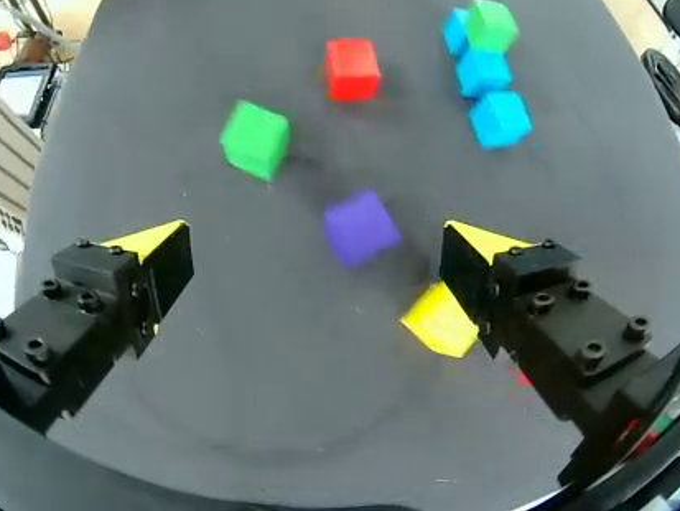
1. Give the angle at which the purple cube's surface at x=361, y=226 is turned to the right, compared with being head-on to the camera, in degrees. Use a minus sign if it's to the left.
11
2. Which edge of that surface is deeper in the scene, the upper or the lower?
the upper edge
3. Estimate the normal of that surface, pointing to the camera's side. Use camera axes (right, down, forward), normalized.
x=0.13, y=-0.13, z=-0.98
